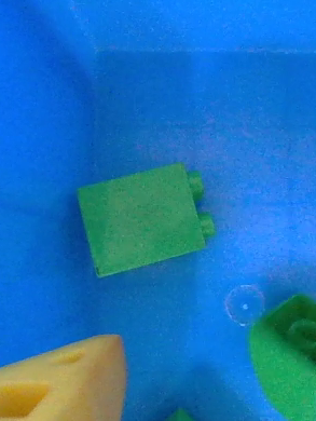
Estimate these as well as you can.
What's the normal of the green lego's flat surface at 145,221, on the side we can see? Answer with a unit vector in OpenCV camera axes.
x=-0.07, y=-0.07, z=-0.99
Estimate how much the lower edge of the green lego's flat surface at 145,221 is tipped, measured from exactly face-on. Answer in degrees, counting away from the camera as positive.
-3
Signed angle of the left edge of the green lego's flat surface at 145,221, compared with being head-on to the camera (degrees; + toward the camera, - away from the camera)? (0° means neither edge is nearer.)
-6
